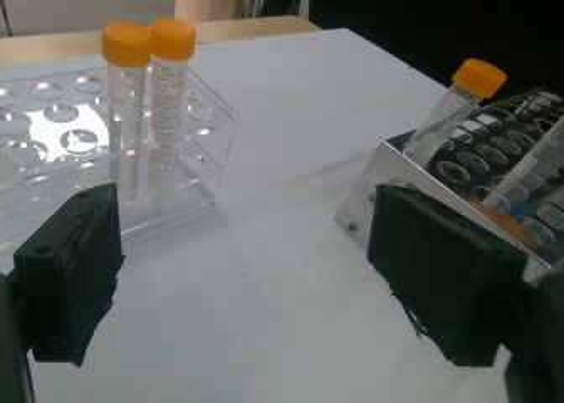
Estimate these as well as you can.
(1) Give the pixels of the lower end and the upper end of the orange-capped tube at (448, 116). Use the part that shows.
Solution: (411, 161) and (490, 64)
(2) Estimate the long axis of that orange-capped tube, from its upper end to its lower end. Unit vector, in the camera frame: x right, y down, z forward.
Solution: [-0.35, 0.66, 0.66]
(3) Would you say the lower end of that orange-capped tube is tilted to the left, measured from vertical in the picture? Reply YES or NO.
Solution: YES
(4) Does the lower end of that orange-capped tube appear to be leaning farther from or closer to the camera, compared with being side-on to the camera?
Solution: Farther from the camera
